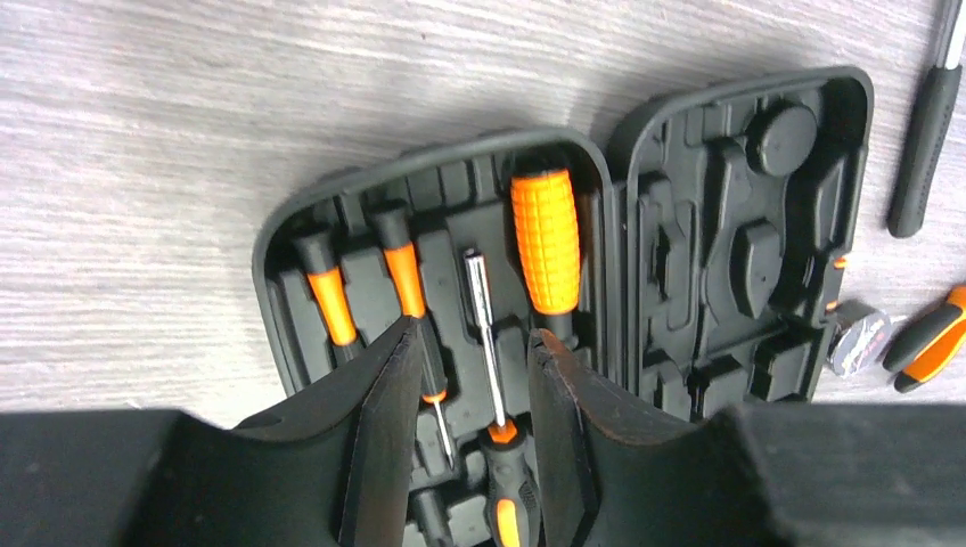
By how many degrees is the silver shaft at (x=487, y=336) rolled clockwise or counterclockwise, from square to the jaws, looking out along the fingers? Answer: counterclockwise by 8°
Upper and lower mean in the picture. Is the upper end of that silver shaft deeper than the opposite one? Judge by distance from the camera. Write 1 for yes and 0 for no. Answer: 0
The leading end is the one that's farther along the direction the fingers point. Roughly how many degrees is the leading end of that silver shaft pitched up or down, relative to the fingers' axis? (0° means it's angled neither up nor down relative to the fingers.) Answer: up by 70°
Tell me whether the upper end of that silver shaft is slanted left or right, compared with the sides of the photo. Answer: left
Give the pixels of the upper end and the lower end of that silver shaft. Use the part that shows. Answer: (x=472, y=248) and (x=502, y=426)
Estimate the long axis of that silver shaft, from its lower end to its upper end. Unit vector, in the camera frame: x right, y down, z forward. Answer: [-0.13, -0.86, -0.49]
